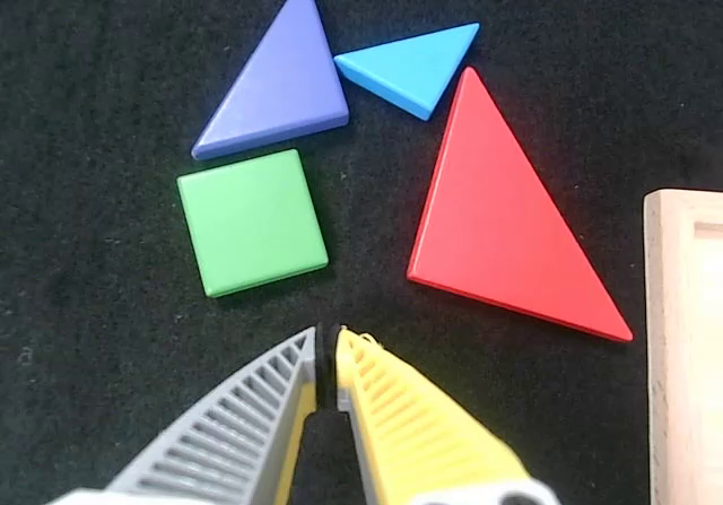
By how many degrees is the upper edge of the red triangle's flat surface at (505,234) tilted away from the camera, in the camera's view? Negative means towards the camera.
15
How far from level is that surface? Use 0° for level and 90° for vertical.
1 degree.
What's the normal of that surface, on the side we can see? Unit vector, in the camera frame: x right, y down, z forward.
[0.01, -0.22, -0.98]
